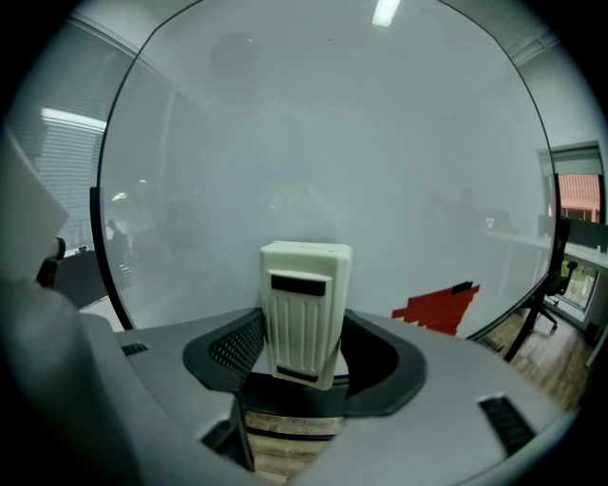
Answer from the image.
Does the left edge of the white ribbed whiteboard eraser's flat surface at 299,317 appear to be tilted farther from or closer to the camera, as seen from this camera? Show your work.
Normal (right, down, forward): x=-0.22, y=0.04, z=-0.97
Result: farther
